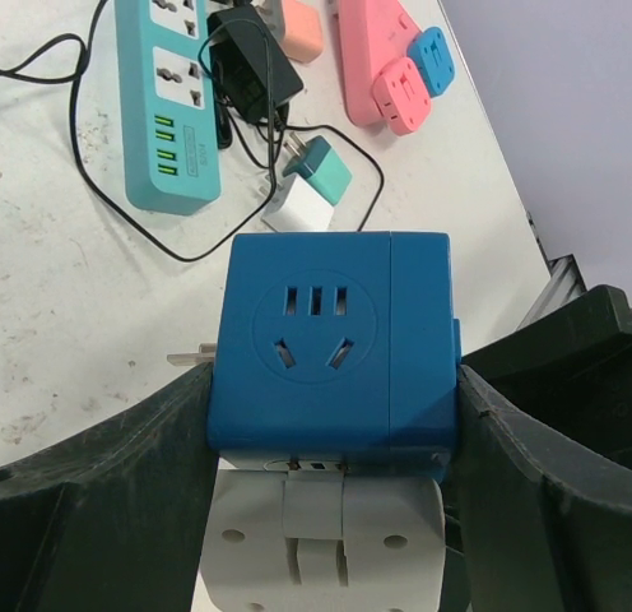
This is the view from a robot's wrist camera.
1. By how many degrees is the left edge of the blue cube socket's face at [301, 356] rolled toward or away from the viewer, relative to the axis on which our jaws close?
2 degrees away
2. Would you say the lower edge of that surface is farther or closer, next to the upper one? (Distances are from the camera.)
closer
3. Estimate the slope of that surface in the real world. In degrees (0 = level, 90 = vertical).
50 degrees
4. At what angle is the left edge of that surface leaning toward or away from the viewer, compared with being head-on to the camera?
8 degrees away
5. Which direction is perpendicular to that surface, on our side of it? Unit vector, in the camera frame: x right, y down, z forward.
x=-0.10, y=-0.47, z=-0.88
